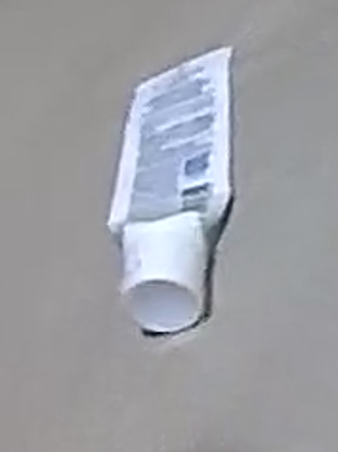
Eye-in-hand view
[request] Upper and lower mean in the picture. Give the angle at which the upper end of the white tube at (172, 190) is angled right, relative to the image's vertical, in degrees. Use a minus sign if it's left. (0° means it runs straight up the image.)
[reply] 7
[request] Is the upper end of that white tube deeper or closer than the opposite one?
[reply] deeper
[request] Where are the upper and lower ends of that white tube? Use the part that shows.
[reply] (193, 43) and (157, 338)
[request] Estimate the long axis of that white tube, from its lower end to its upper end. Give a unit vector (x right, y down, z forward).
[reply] [0.08, -0.61, 0.79]
